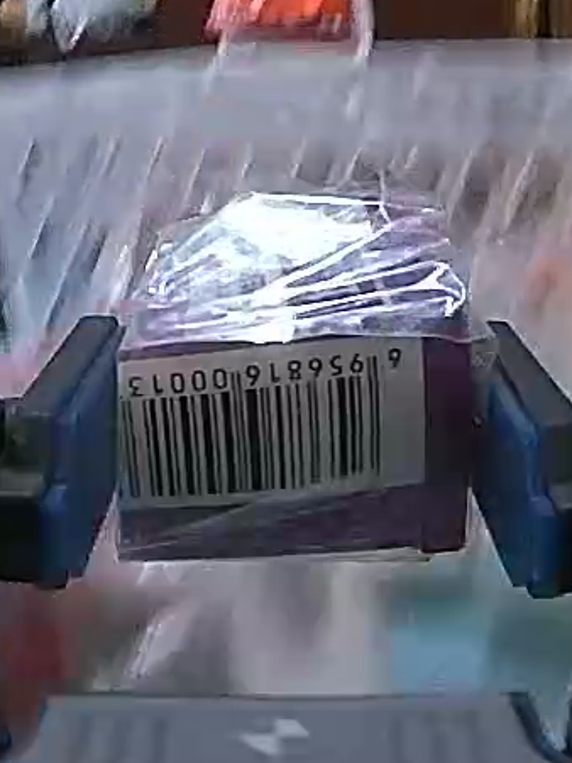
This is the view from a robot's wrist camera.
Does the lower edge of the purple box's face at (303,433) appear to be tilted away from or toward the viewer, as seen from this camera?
away
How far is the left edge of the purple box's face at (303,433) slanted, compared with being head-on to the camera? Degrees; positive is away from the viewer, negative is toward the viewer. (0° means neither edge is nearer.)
6
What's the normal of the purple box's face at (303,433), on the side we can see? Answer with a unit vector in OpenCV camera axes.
x=-0.11, y=0.12, z=-0.99
